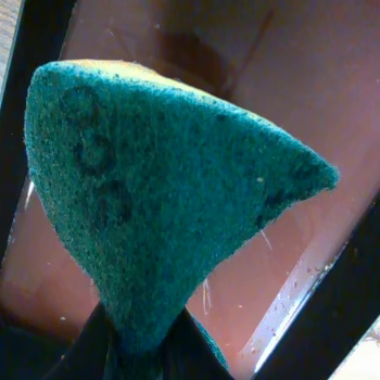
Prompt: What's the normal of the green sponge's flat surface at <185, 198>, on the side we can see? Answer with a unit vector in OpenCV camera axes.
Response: x=0.22, y=0.26, z=-0.94

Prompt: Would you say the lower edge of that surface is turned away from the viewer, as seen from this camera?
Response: yes

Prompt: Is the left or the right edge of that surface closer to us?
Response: the left edge

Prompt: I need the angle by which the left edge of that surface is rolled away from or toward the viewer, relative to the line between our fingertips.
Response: toward the viewer by 5°

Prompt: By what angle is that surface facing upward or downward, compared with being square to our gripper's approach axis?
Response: upward by 12°

